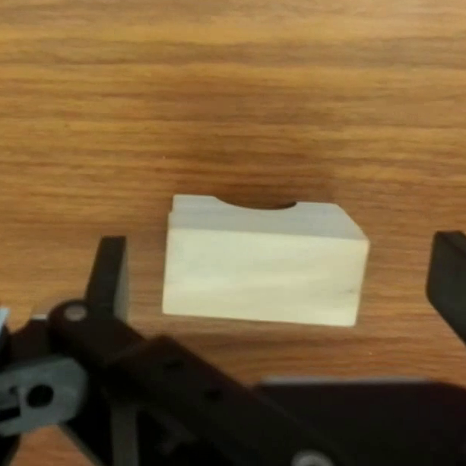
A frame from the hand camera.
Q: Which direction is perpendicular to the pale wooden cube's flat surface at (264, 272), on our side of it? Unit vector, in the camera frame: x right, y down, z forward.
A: [0.03, 0.28, -0.96]
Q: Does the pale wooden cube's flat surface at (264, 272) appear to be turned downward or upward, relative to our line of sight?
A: Down.
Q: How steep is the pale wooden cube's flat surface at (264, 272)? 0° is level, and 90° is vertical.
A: 4°.
